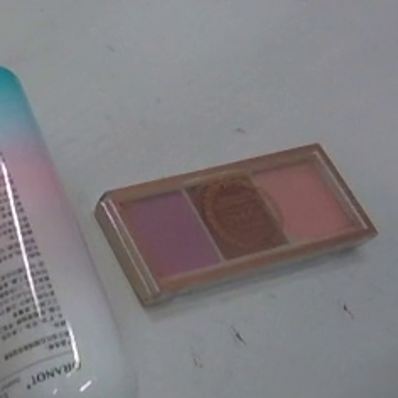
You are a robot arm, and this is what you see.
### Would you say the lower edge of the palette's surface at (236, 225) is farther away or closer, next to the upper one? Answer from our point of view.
Closer.

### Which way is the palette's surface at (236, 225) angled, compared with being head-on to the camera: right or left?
Right.

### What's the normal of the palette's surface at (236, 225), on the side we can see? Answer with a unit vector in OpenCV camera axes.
[0.51, -0.56, -0.66]

